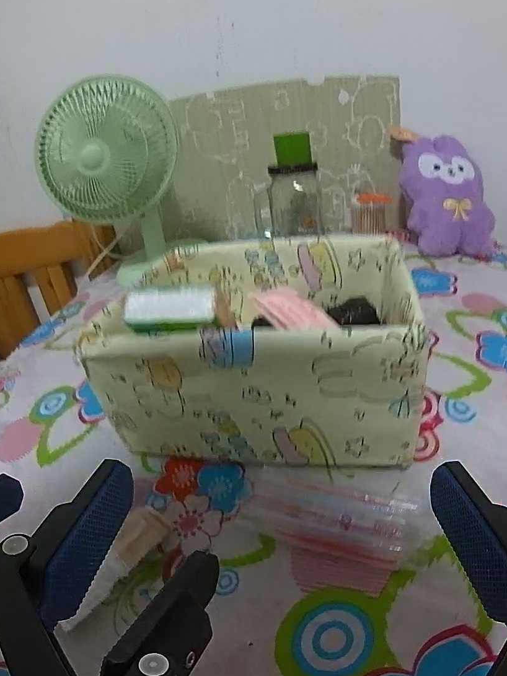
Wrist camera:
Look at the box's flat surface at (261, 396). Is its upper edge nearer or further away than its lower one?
nearer
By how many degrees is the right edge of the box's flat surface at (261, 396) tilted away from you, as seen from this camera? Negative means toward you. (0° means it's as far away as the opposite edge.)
-13
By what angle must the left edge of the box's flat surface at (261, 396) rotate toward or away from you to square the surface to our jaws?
turn it toward me by 8 degrees
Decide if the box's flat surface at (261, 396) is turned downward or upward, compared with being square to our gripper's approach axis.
down
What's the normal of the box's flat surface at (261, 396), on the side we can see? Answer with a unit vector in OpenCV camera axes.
x=-0.19, y=0.53, z=-0.83
